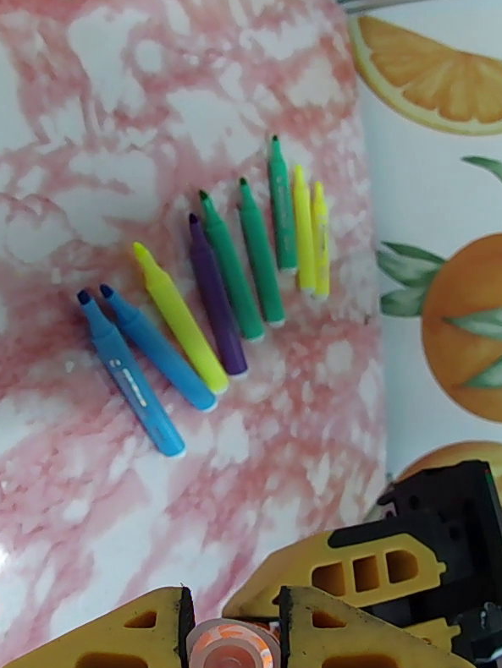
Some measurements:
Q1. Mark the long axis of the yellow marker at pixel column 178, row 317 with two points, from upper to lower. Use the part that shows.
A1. column 134, row 243 and column 223, row 391

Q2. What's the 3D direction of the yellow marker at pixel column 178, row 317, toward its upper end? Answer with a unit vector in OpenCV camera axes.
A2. (-0.39, -0.74, -0.55)

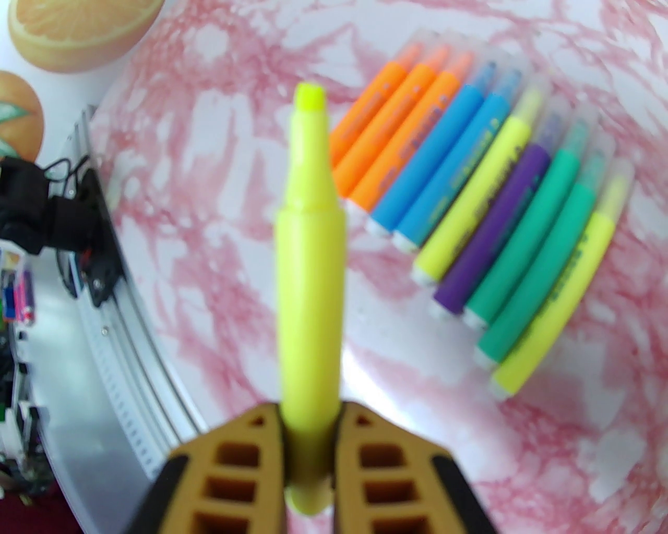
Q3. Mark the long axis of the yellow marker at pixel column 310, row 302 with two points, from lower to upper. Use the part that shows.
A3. column 310, row 514 and column 311, row 83

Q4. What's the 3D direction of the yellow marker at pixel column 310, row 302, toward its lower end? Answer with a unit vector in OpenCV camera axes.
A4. (-0.02, 0.97, 0.23)

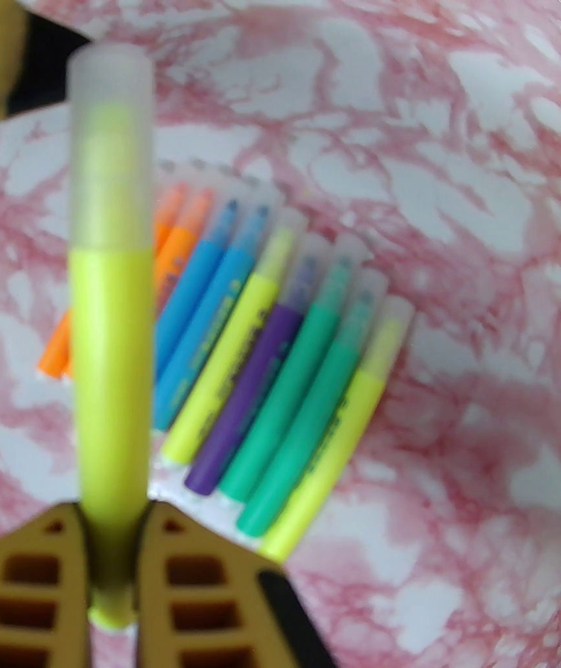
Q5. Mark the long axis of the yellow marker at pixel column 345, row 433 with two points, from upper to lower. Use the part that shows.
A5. column 404, row 299 and column 267, row 557

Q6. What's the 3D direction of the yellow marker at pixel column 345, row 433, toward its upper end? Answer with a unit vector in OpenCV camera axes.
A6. (0.44, -0.89, 0.10)

